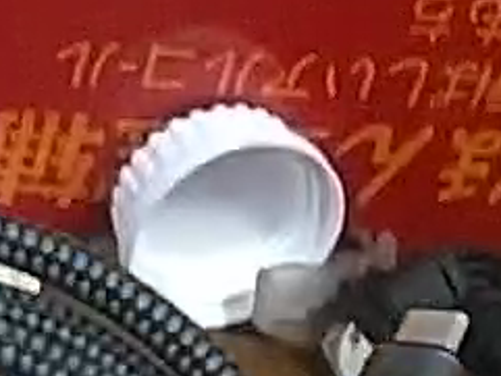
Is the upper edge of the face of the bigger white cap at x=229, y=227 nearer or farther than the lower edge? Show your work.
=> Normal (right, down, forward): x=0.42, y=0.38, z=-0.82
Result: Nearer.
